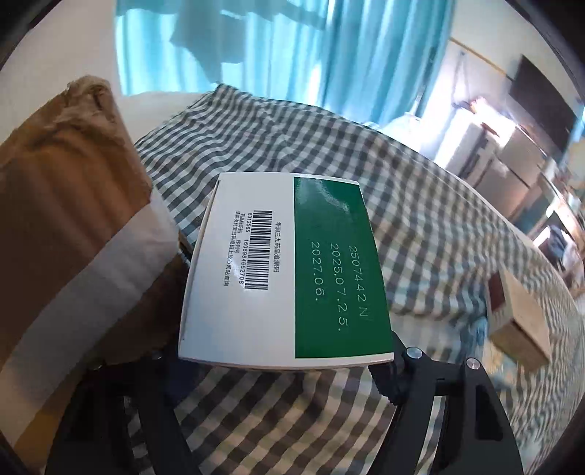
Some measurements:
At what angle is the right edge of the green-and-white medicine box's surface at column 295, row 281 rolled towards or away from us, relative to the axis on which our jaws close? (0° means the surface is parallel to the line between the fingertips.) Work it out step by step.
Normal (right, down, forward): x=0.09, y=-0.56, z=-0.82
Line between the fingertips: x=1.00, y=0.01, z=0.05
Result: away from us by 3 degrees

